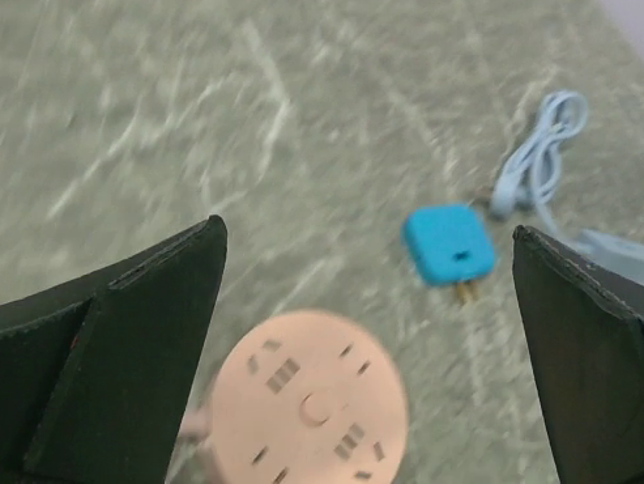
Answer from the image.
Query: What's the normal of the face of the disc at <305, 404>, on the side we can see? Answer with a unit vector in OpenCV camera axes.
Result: [0.34, -0.47, -0.82]
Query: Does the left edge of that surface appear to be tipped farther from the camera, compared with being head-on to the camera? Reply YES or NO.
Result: NO
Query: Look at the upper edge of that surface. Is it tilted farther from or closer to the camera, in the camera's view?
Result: farther from the camera
